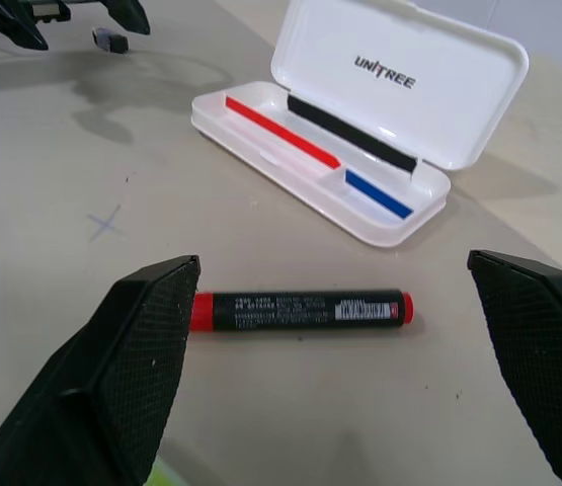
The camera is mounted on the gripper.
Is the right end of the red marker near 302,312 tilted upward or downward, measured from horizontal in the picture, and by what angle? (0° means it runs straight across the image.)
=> 1 degree up
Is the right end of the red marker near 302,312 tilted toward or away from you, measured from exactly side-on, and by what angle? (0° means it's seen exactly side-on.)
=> 7 degrees away
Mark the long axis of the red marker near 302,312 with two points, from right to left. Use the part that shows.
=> 413,310 and 191,313
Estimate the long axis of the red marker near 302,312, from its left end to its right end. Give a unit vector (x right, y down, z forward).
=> x=1.00, y=0.00, z=0.05
